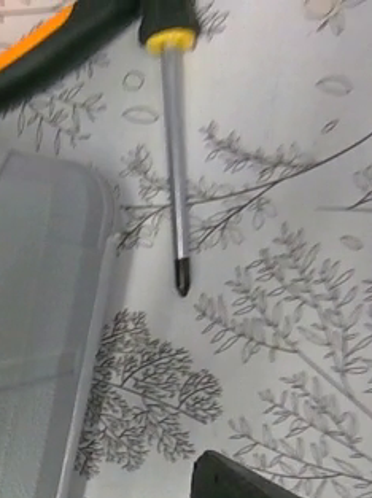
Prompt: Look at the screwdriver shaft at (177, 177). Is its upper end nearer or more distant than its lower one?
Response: more distant

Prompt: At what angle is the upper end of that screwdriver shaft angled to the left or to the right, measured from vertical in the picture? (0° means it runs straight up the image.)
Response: left by 3 degrees

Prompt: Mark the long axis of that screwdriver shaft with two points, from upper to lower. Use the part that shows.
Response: (170, 46) and (183, 296)

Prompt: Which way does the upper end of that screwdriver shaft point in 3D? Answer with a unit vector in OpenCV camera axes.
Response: [-0.07, -0.99, 0.14]

